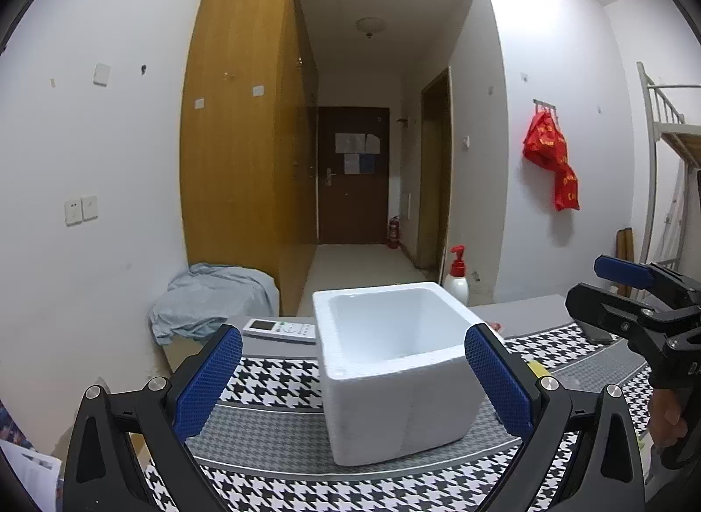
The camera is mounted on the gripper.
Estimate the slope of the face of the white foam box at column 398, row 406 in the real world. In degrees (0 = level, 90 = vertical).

89°.

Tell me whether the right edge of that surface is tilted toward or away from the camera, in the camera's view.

Away from the camera.

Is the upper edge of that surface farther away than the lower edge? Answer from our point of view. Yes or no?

No.

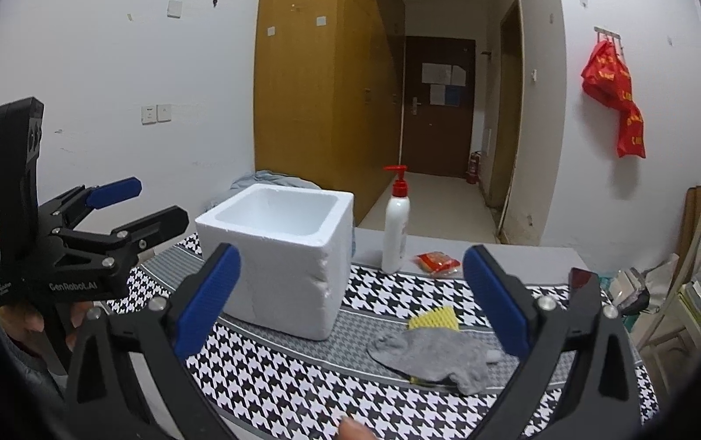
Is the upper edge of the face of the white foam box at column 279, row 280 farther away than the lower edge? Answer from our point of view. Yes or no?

No.

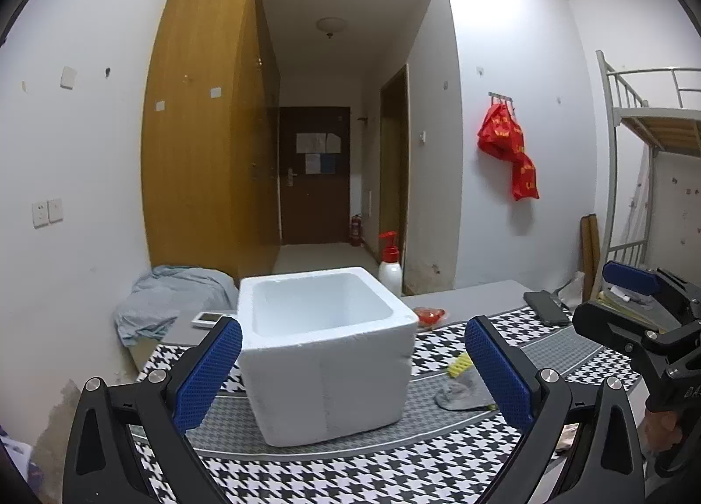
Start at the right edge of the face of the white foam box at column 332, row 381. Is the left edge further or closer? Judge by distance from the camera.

Closer.

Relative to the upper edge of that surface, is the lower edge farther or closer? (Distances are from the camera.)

Farther.

